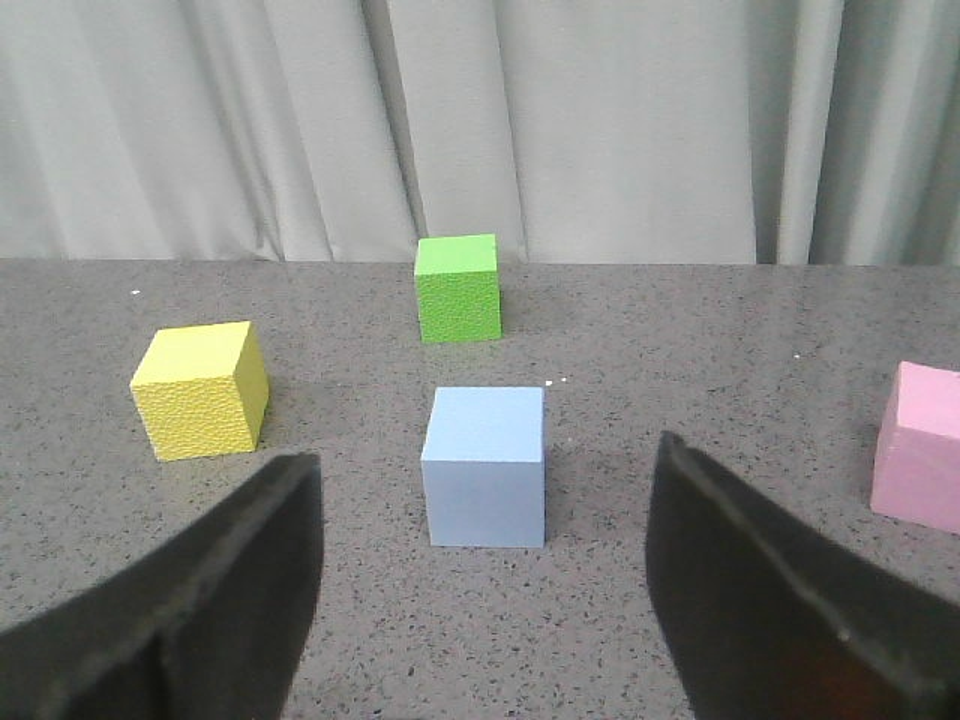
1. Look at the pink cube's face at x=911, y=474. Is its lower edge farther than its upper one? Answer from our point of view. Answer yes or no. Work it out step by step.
Normal (right, down, forward): (-0.49, 0.52, -0.70)
Result: yes
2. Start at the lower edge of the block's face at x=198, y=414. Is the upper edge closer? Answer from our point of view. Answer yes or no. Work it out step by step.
Normal (right, down, forward): (0.12, 0.56, -0.82)
Result: yes
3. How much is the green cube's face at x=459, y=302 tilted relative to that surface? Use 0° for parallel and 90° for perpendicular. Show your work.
Normal (right, down, forward): (0.04, 0.60, -0.80)
Other normal: (0.12, 0.56, -0.82)
Result: 5 degrees
